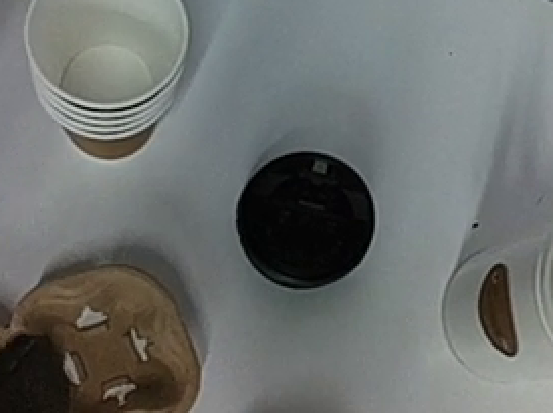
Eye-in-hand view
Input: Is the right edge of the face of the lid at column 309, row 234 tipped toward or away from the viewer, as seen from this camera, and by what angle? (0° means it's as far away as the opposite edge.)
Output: 5° away
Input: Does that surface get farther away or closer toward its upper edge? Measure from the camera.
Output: farther away
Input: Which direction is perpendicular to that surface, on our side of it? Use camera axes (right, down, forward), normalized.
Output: [0.04, -0.19, -0.98]
